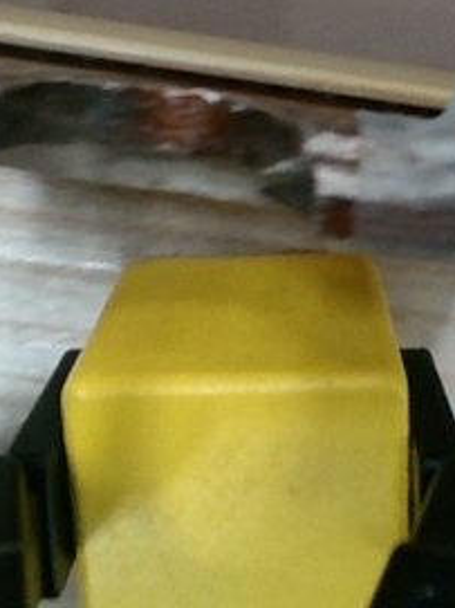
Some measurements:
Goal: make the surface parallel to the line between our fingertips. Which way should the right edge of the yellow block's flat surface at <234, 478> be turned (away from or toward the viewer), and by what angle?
Turn it toward the viewer by 1 degree.
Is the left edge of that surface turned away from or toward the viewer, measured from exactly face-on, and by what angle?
Away by 4 degrees.
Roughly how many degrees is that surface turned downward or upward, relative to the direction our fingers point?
Down by 2 degrees.
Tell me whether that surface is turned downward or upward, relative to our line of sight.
Down.
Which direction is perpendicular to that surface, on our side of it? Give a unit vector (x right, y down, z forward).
(-0.07, 0.40, -0.91)
